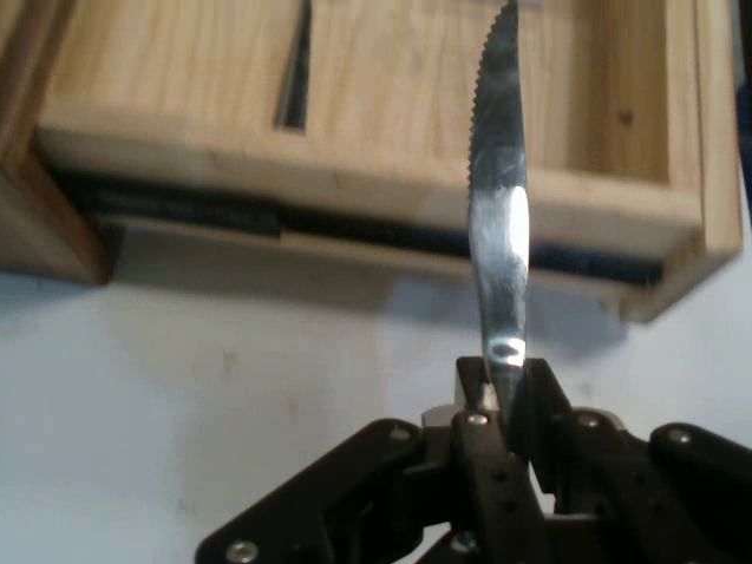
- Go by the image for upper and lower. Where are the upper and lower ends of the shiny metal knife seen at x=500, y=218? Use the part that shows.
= x=498, y=1 and x=504, y=422
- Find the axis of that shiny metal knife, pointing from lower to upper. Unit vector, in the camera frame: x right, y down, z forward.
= x=-0.01, y=-1.00, z=0.07
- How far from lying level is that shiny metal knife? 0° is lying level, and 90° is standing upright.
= 18 deg
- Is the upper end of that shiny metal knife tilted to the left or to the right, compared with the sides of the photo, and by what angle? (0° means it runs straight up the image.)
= 1 deg left
